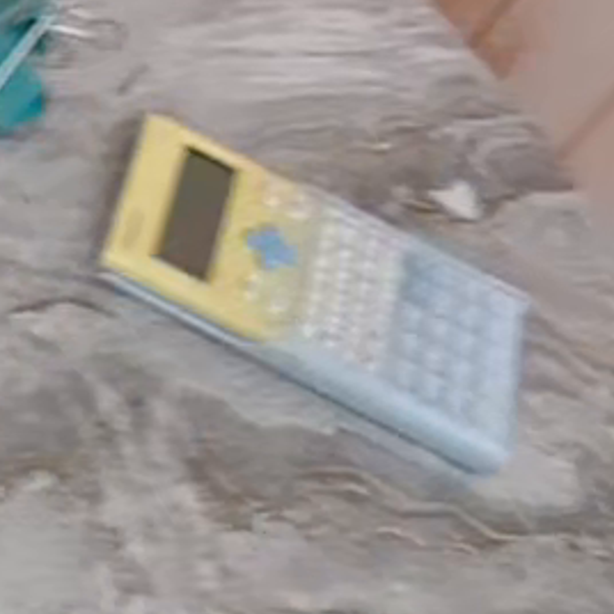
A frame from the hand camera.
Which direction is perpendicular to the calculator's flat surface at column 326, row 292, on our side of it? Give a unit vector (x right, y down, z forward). (0.47, -0.53, -0.70)
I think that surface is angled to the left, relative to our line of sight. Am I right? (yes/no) No.
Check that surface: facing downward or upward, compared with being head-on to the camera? Up.
